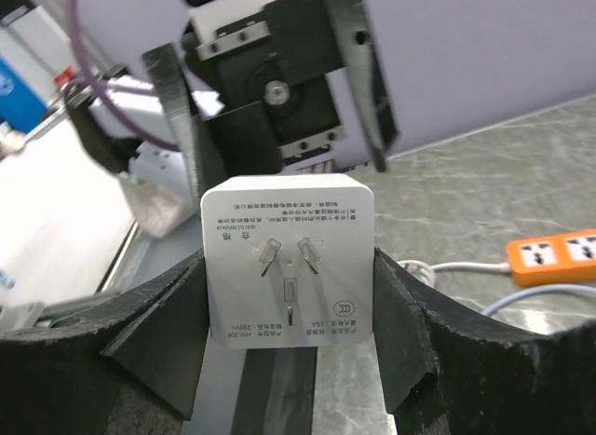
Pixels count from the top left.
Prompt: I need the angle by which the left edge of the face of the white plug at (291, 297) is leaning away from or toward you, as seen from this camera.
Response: 2° away

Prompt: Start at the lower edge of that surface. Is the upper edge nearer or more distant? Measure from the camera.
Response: nearer

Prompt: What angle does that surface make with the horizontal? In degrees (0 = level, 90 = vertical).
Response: 60°

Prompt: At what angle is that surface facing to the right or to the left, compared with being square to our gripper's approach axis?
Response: 2° right

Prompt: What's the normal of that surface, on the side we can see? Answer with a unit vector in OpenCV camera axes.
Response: [-0.01, 0.17, -0.99]

